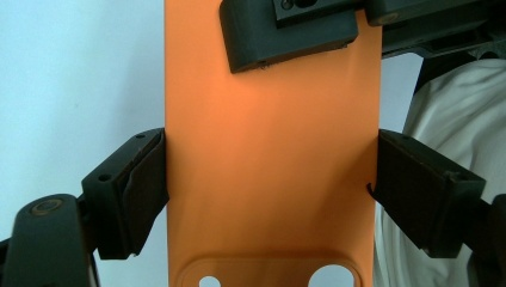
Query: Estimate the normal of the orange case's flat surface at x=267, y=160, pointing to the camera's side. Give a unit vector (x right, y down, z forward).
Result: [0.03, 0.07, -1.00]
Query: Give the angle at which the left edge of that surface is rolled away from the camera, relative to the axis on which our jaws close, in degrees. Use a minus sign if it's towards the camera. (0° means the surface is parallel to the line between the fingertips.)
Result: -2
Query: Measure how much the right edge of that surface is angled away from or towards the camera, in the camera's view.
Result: Away from the camera by 5°.
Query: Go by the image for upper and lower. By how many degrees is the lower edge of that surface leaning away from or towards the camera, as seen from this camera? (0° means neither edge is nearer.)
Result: Away from the camera by 8°.
